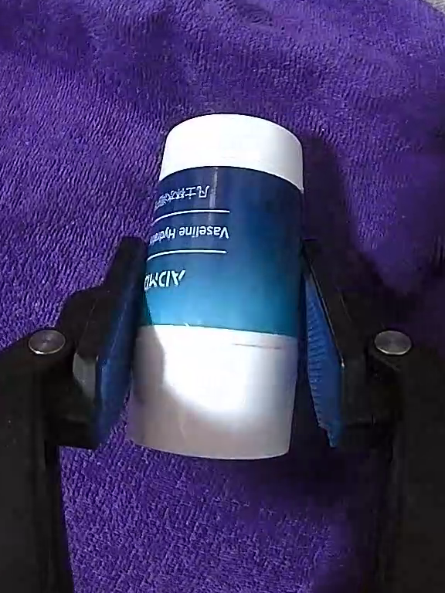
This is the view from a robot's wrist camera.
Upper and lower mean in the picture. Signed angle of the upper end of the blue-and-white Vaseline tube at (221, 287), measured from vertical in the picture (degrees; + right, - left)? 5
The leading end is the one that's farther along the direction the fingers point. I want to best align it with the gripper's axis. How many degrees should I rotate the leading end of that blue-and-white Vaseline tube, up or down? turn it 48° down
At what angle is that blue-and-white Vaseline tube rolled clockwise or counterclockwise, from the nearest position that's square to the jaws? 7° clockwise
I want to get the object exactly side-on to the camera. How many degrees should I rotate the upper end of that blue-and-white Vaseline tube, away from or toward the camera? turn it 10° toward the camera
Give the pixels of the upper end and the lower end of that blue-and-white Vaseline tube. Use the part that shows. (236, 115) and (205, 457)
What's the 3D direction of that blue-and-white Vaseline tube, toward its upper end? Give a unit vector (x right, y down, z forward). [0.09, -0.99, 0.13]
